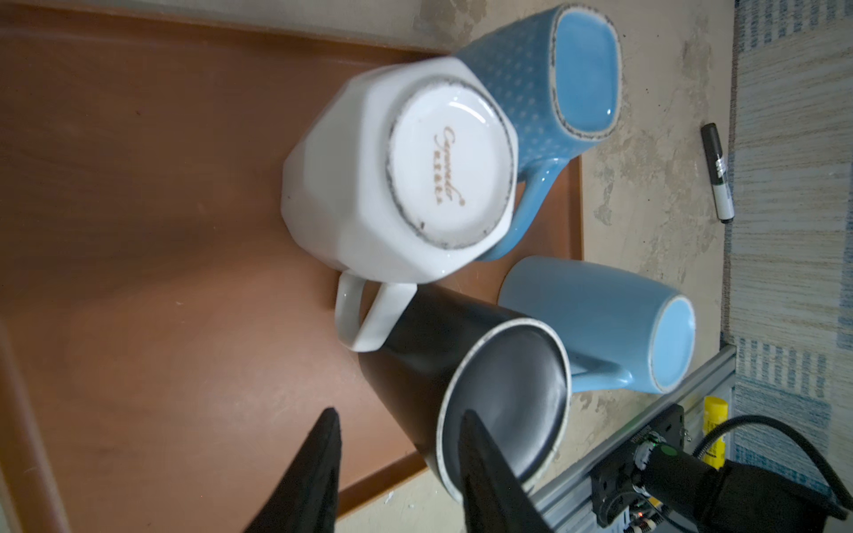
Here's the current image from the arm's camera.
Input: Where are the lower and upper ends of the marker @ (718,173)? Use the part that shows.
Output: (728,223) and (707,123)
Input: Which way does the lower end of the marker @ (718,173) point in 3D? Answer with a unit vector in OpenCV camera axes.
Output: x=0.51, y=0.78, z=0.37
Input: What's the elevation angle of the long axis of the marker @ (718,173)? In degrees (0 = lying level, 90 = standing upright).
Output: 1°
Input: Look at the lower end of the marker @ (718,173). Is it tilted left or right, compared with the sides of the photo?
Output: right
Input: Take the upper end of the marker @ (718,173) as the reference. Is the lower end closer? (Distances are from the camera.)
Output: no
